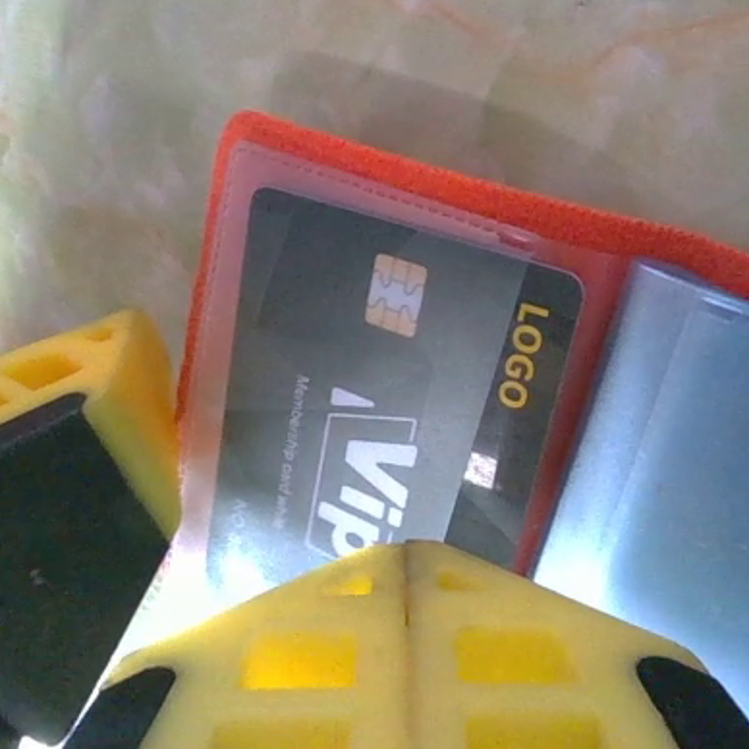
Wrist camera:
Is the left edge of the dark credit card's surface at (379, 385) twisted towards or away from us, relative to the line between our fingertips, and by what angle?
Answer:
27° away from us.
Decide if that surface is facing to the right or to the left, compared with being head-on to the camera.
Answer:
To the left.
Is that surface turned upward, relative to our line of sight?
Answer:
No.
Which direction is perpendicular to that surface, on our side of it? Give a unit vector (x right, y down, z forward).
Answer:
[-0.48, 0.30, -0.82]
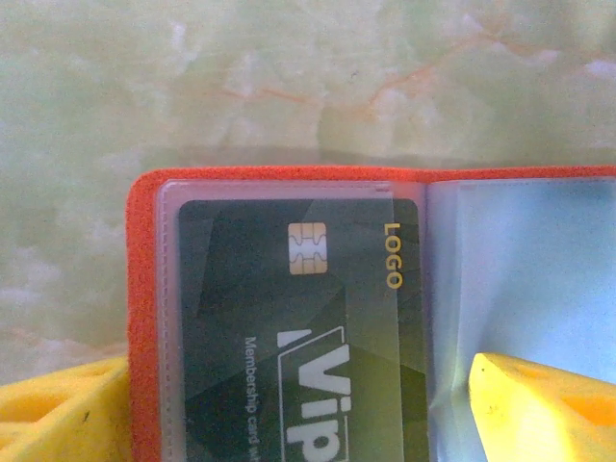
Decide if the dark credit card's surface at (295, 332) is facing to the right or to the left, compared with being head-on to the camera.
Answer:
To the right.
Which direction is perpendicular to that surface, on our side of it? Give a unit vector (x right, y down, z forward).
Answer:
[0.22, -0.05, -0.97]
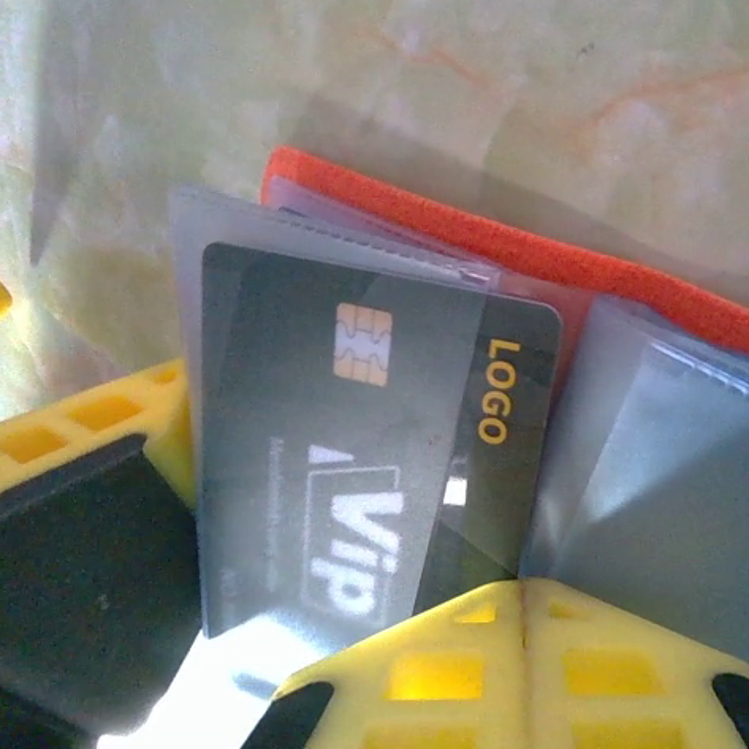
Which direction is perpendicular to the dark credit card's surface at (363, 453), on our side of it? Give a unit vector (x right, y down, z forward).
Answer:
[-0.45, 0.32, -0.84]
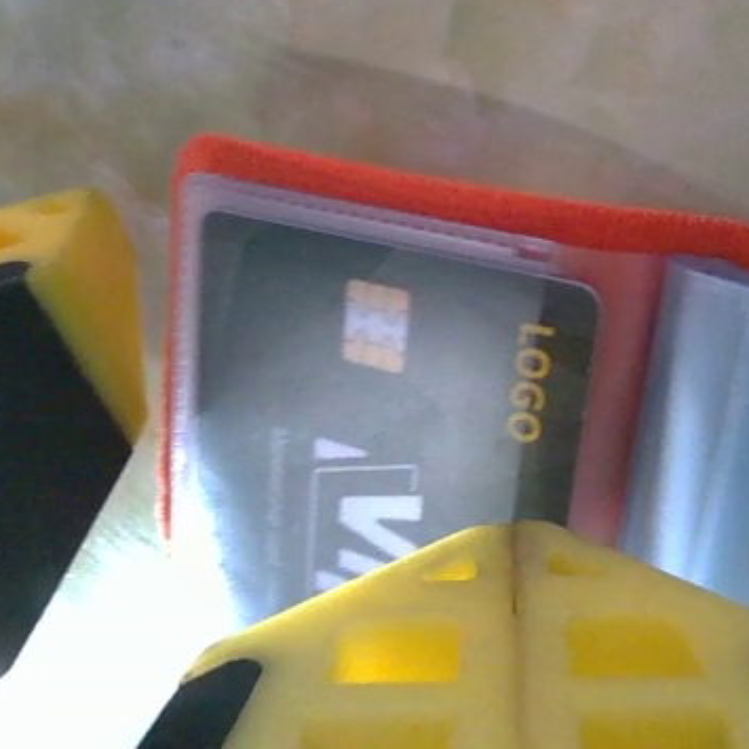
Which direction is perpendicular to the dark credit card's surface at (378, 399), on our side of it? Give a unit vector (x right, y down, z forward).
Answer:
[-0.48, 0.30, -0.83]
